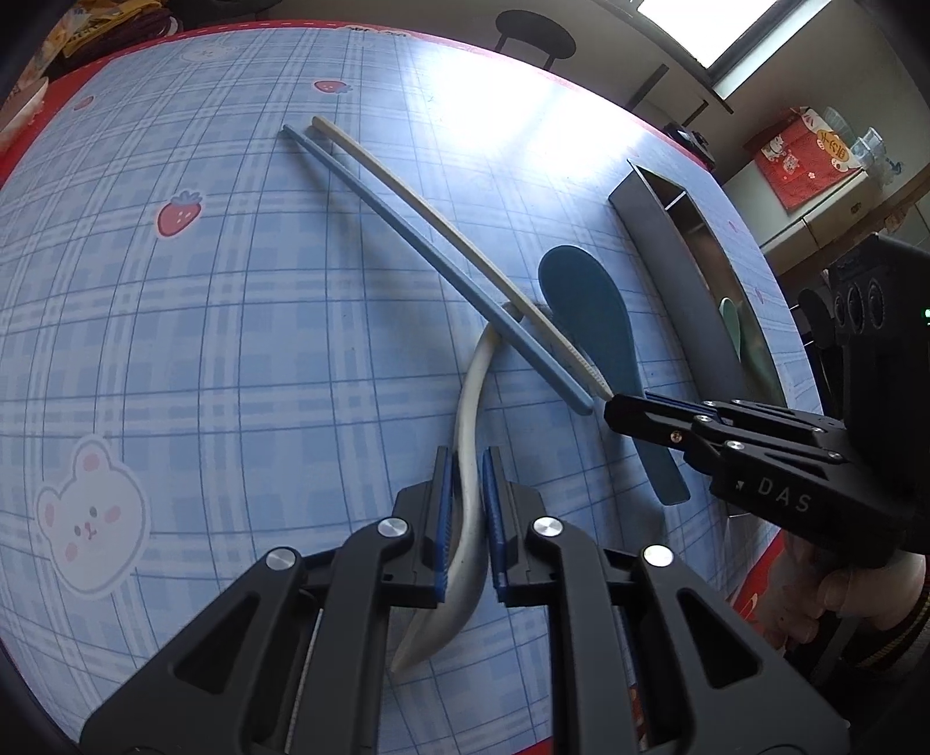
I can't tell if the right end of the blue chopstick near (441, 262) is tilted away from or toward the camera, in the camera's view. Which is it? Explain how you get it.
Ends: right (590, 413); left (284, 125)
Axis, left to right (right, down, forward): x=0.67, y=0.72, z=-0.16
Result: toward the camera
